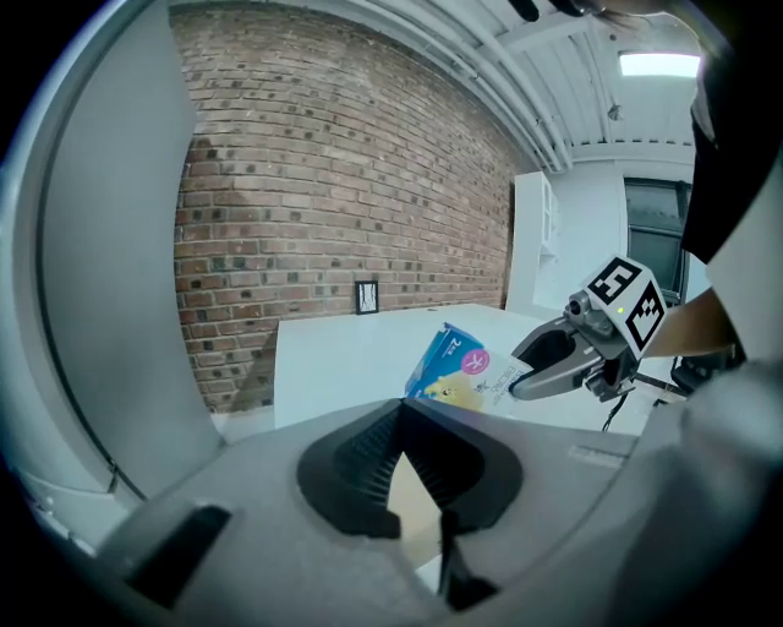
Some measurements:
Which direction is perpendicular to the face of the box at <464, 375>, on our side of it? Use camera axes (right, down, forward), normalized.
(-0.05, 0.23, -0.97)
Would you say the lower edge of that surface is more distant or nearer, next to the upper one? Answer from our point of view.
more distant
